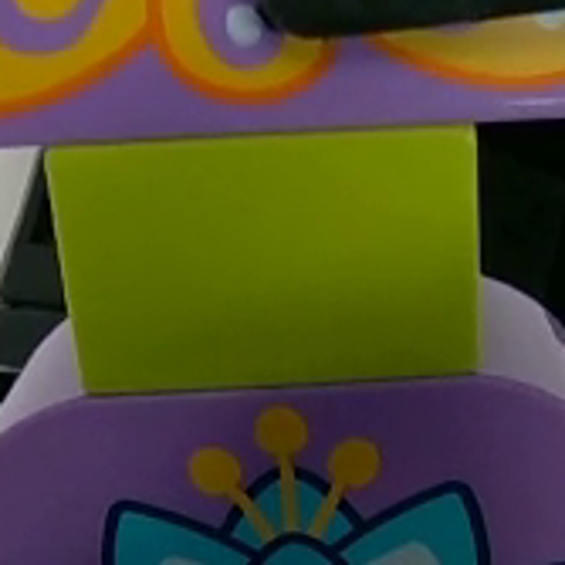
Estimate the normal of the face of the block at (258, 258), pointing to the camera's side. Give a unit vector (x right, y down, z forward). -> (-0.05, 0.29, -0.96)
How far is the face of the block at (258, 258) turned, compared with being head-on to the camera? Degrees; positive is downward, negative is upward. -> 16
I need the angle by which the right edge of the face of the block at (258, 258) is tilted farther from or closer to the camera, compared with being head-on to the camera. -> Closer by 4°
